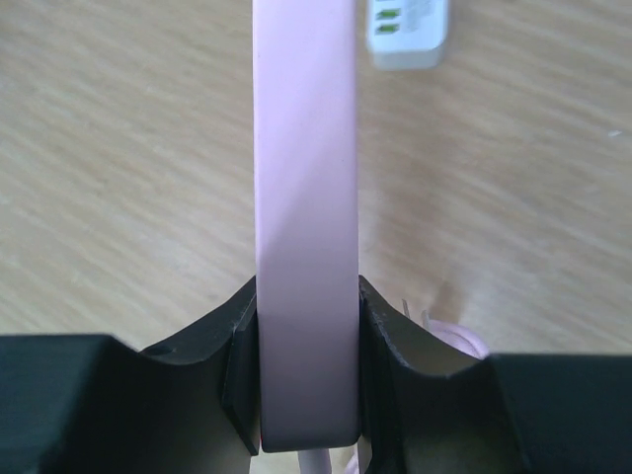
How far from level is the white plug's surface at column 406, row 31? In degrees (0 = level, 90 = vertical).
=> 1 degree
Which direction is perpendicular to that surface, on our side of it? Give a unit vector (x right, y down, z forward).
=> x=-0.26, y=0.06, z=-0.96
